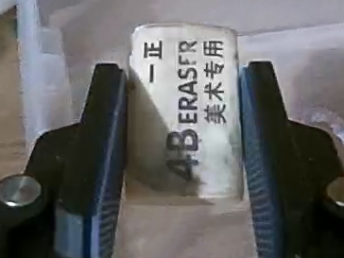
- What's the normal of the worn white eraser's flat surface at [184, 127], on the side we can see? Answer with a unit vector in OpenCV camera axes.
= x=-0.13, y=-0.17, z=-0.98
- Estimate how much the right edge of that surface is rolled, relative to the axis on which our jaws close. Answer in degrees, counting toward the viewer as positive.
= 7
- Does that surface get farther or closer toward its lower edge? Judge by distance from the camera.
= closer
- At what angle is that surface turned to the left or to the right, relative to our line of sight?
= 6 degrees to the left
